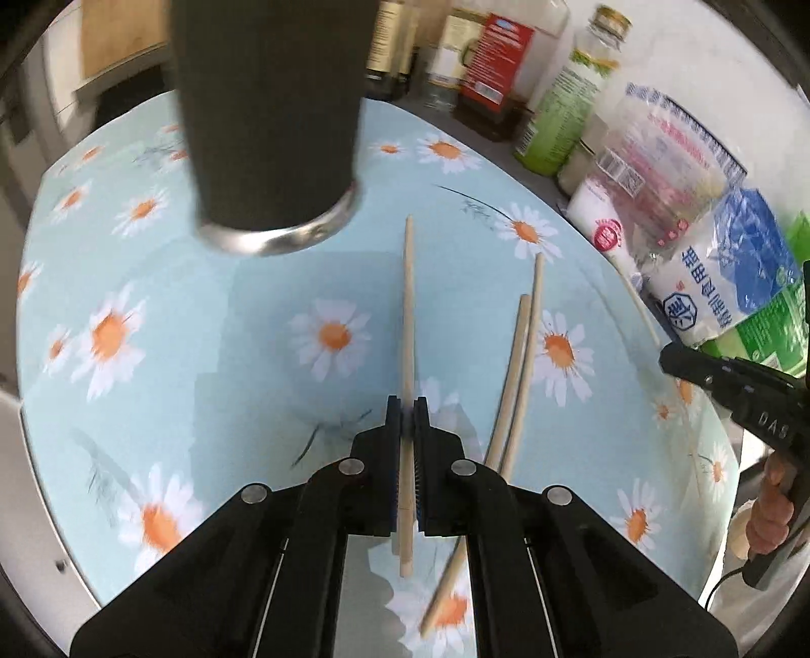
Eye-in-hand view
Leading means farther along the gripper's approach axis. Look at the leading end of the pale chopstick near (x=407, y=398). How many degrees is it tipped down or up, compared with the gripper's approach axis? 43 deg up
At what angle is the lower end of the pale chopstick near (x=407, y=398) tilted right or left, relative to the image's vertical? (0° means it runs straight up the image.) 1 deg left
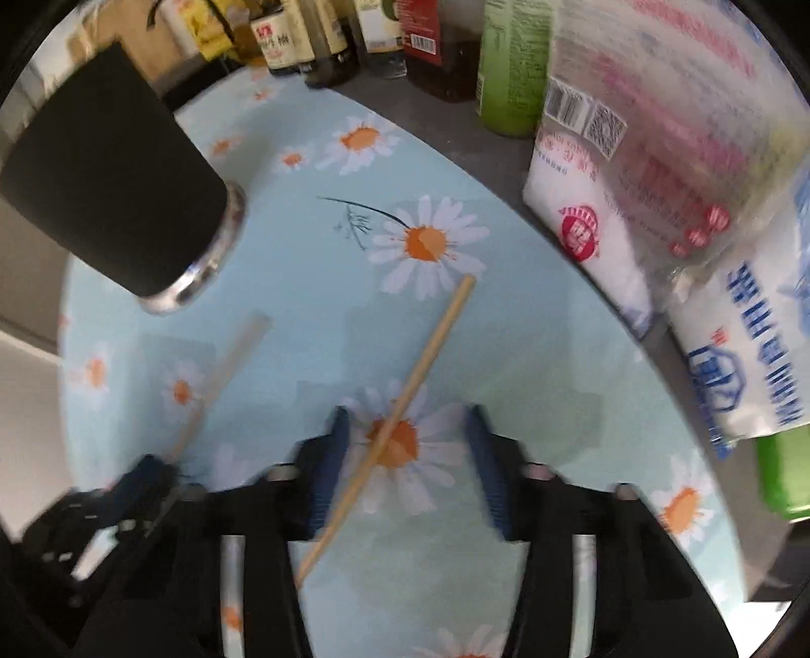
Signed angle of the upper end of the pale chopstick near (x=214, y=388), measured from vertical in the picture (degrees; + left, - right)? -32
